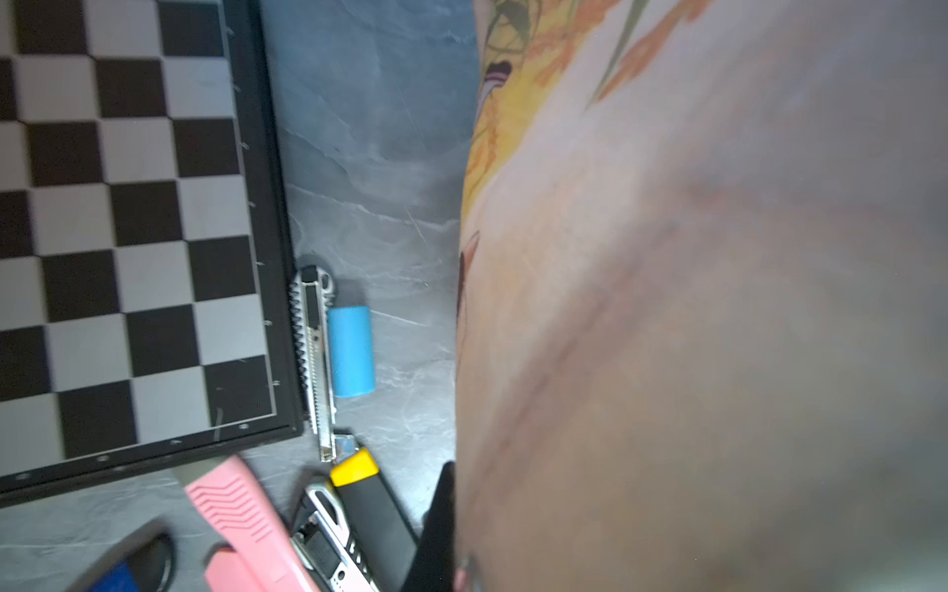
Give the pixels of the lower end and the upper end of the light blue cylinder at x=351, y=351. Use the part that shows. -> x=354, y=396 and x=348, y=307
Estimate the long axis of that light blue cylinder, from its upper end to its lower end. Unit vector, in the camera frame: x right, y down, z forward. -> x=0.09, y=1.00, z=-0.03
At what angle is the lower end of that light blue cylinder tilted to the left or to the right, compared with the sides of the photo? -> 4° to the right
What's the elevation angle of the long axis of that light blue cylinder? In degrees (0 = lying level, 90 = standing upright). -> 0°
